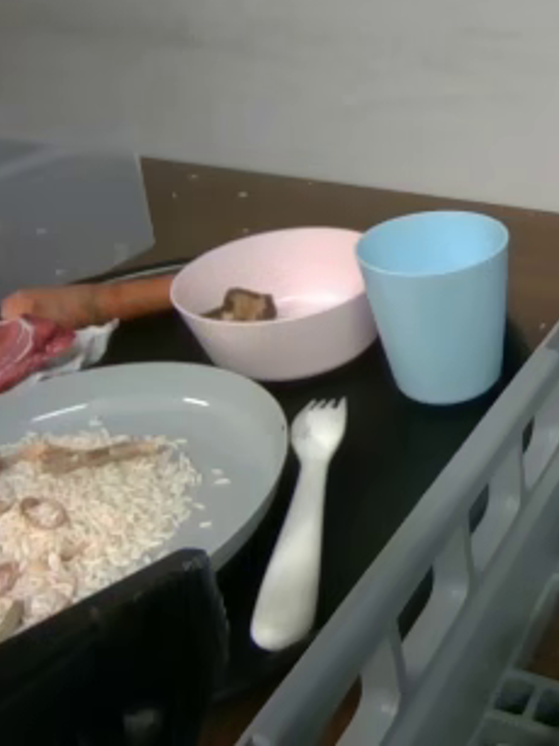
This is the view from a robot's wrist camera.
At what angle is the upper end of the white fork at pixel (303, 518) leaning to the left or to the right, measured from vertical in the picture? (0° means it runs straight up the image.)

right by 10 degrees

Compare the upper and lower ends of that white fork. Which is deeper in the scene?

upper

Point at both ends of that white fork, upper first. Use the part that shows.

(324, 396) and (280, 650)

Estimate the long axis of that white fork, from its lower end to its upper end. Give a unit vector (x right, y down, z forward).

(0.14, -0.56, 0.81)

